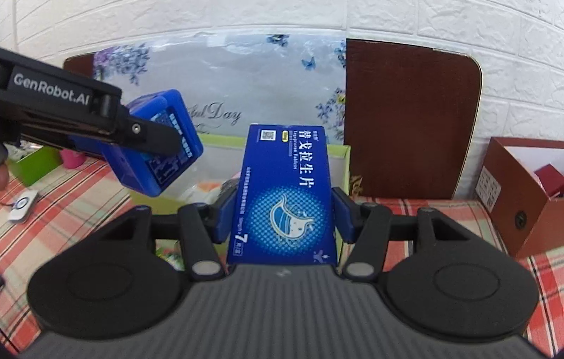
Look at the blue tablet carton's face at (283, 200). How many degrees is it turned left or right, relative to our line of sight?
1 degree right
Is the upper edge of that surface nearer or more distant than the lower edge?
more distant
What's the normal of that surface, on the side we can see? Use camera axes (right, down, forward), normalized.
x=0.01, y=-0.62, z=-0.78
